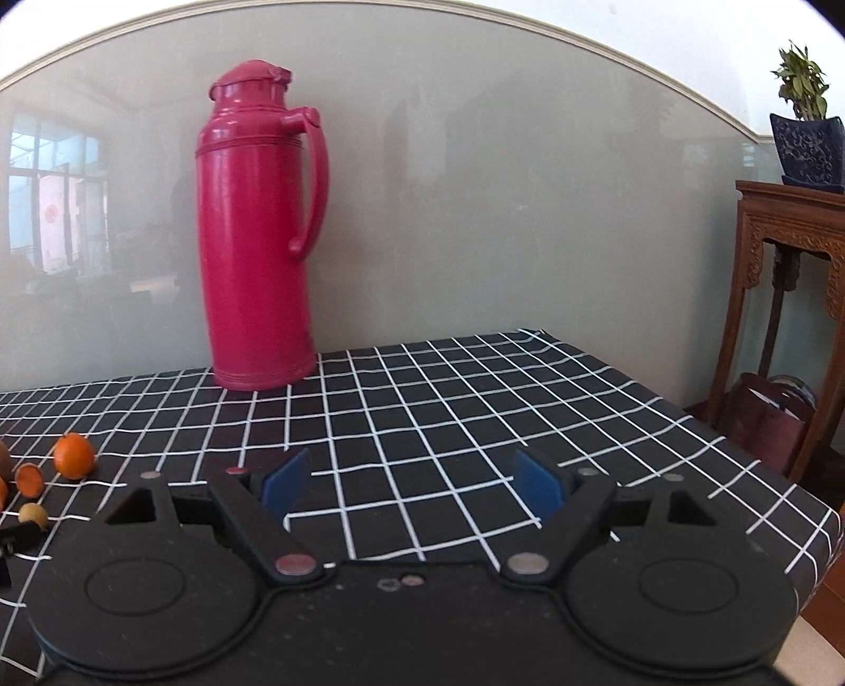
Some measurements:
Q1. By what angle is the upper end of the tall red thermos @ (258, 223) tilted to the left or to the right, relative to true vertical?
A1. to the right by 4 deg

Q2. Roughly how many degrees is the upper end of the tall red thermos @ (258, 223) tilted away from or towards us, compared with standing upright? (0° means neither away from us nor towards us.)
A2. away from us by 2 deg

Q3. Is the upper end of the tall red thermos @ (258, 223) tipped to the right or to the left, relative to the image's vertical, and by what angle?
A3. 0 deg

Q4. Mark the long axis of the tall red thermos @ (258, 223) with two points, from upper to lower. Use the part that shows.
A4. (269, 59) and (267, 389)

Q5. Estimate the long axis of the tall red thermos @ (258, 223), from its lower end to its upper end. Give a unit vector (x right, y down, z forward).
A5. x=0.03, y=-0.96, z=-0.27

